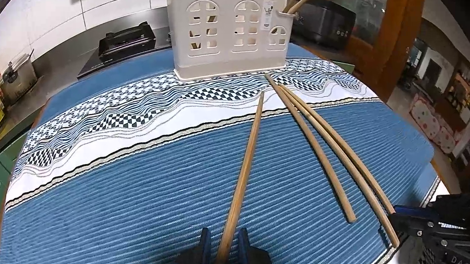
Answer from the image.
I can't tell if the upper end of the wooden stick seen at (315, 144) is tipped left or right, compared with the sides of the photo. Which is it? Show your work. Ends: upper (265, 74); lower (352, 222)
Result: Left.
